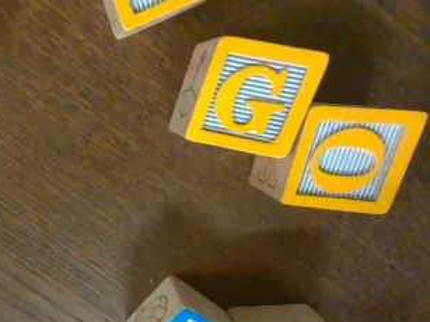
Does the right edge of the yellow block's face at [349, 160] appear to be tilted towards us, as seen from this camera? Nope.
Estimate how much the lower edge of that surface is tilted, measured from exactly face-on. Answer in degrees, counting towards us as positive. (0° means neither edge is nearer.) -10
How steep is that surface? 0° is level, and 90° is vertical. 2°.
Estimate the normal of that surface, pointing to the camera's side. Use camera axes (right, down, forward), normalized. x=0.22, y=0.15, z=-0.96
